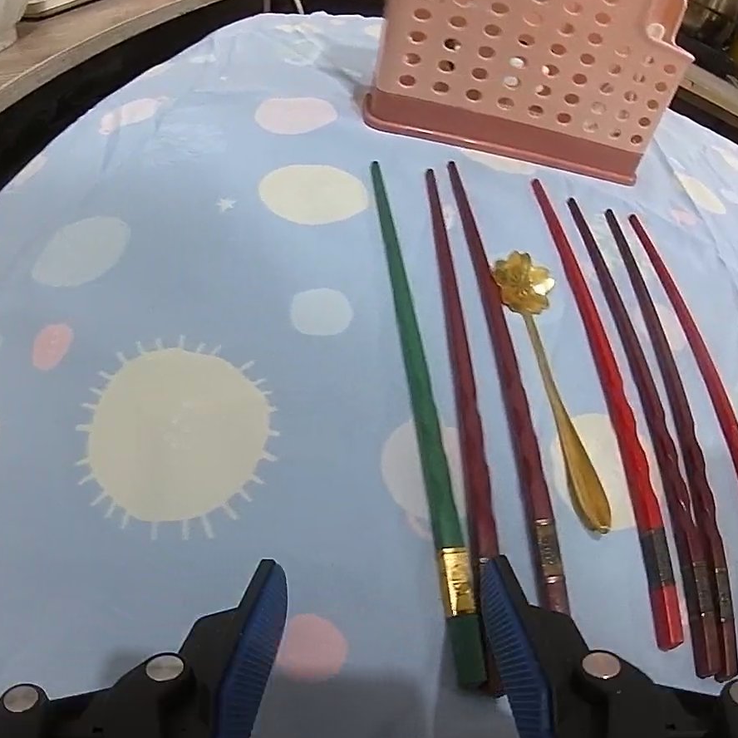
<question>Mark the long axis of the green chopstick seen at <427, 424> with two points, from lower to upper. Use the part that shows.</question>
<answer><472, 689> and <373, 161></answer>
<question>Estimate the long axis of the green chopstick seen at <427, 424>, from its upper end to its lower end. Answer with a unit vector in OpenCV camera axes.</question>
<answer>(0.10, 0.80, -0.60)</answer>
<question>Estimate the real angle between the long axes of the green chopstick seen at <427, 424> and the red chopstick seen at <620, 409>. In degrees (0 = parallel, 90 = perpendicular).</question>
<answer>5°</answer>
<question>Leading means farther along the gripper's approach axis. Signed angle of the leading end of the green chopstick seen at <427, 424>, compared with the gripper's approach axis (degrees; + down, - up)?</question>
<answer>-45</answer>
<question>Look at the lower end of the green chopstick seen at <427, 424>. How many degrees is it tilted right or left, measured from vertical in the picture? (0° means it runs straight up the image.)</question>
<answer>11° right</answer>
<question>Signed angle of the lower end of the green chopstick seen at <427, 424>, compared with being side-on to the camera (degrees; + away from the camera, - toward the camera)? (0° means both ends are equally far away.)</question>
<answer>-40</answer>
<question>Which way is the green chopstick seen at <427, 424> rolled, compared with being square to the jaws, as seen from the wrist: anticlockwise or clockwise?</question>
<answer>anticlockwise</answer>
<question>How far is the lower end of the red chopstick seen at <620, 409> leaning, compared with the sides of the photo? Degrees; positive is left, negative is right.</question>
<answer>-16</answer>
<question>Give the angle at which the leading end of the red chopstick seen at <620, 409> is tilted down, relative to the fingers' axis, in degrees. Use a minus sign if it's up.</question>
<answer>-45</answer>
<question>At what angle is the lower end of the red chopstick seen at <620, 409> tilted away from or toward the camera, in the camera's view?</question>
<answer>35° toward the camera</answer>
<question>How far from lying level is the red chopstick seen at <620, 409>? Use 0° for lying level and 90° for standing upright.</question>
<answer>0°</answer>
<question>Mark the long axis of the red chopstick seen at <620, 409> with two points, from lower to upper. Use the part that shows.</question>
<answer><671, 648> and <533, 180></answer>
